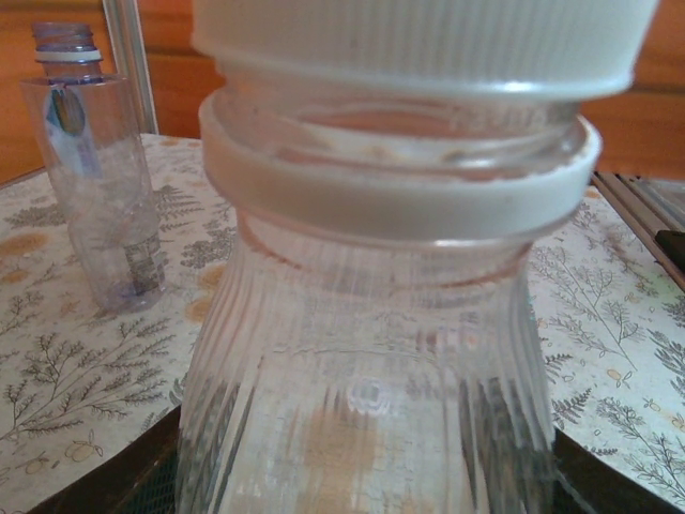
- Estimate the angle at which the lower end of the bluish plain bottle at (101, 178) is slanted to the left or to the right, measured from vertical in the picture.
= right by 16 degrees
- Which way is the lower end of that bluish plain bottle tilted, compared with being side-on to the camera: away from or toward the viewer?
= away
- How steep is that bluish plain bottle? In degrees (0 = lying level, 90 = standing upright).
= 86 degrees
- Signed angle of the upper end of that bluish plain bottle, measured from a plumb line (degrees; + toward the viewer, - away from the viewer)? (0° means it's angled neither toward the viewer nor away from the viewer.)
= -4
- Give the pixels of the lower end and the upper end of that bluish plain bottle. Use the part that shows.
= (138, 309) and (57, 23)
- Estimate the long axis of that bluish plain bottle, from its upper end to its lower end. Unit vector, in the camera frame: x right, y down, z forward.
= (0.00, 0.88, 0.48)
